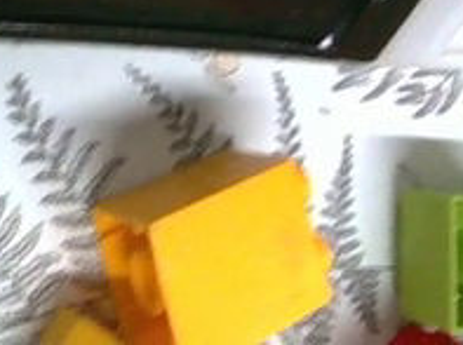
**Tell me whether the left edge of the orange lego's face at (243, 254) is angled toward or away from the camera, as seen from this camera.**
toward the camera

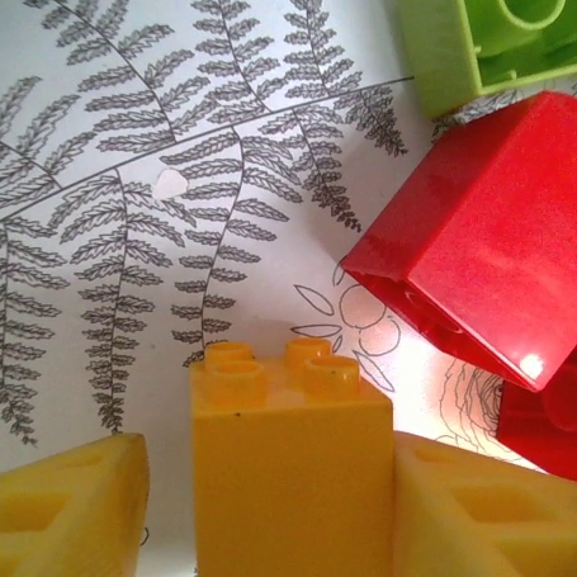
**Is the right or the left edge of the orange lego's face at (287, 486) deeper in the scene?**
the right edge

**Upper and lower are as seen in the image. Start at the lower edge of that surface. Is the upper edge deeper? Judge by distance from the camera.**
no

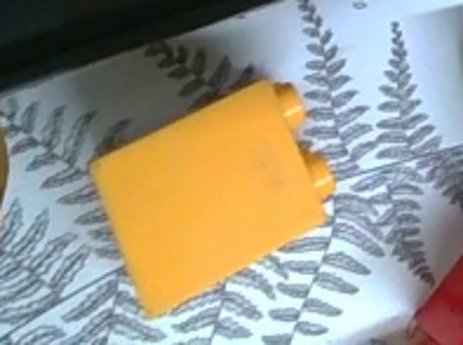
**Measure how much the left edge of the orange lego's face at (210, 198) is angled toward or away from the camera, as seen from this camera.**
toward the camera by 3 deg

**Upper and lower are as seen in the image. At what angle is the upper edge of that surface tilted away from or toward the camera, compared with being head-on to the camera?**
toward the camera by 5 deg

